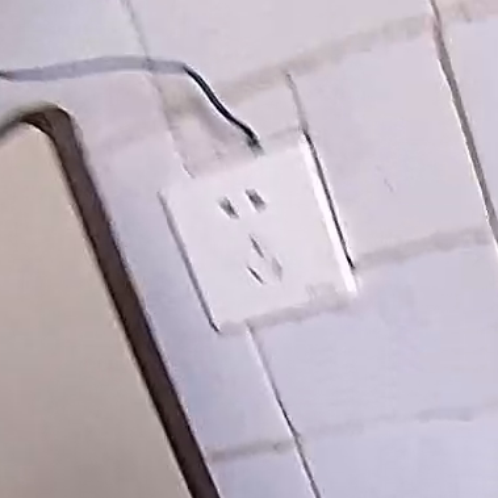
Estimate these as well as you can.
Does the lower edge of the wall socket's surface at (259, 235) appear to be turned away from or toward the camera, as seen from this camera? Away.
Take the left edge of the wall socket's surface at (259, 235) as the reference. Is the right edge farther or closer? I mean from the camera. Closer.
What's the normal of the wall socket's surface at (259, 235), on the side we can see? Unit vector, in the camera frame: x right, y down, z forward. (-0.49, 0.32, -0.81)
